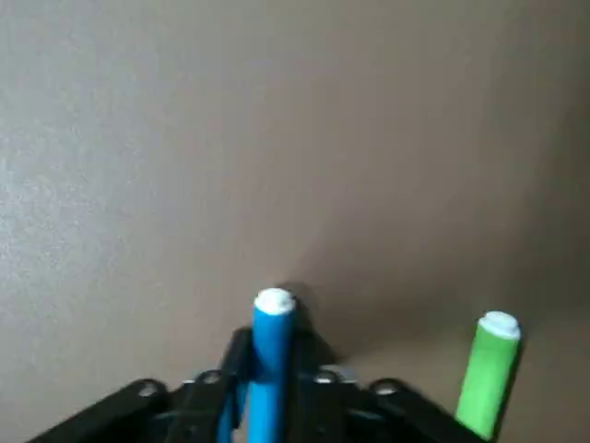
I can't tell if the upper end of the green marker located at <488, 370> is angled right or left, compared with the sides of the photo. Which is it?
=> right
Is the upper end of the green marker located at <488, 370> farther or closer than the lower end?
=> closer
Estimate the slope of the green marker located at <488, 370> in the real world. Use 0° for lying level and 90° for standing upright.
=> 0°
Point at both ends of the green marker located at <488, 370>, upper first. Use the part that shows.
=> <502, 312> and <472, 432>
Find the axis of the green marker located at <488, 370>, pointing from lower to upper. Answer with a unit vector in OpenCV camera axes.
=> [0.08, -0.97, -0.24]
